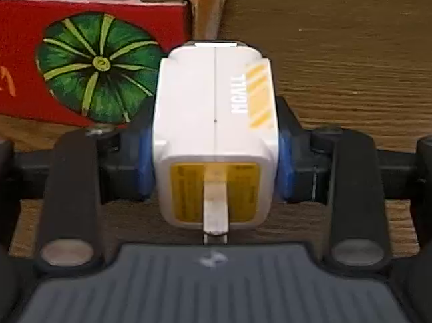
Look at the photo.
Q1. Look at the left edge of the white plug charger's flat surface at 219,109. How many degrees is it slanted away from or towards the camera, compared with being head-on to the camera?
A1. 0°.

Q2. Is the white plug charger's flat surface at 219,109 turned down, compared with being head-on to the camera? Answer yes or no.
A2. No.

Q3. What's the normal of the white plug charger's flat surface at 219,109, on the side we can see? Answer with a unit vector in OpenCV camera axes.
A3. (0.00, -0.64, -0.77)

